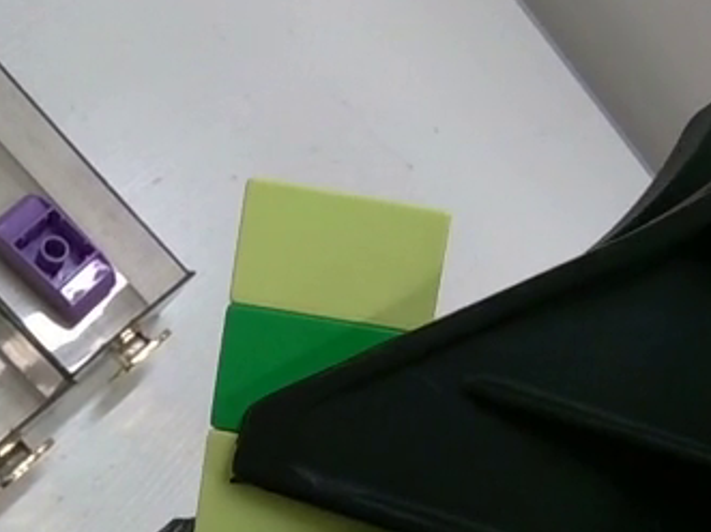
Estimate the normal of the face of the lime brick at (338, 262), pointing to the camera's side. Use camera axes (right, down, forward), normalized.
(0.06, -0.13, -0.99)
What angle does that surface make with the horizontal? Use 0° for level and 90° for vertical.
29 degrees
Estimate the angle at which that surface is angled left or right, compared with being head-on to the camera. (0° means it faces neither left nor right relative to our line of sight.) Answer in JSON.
{"direction": "right", "degrees": 2}
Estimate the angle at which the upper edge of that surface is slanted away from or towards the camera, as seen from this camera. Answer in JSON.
{"direction": "away", "degrees": 8}
